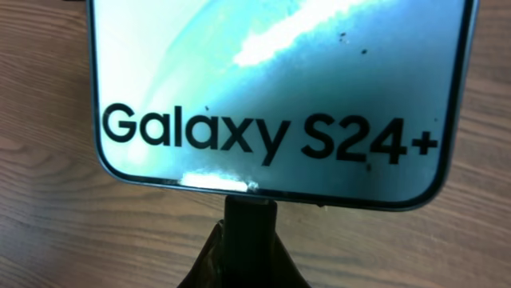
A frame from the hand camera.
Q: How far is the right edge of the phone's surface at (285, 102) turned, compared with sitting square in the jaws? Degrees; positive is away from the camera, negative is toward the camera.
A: -8
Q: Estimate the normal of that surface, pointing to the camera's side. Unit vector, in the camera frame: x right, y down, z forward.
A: (-0.14, 0.18, -0.97)
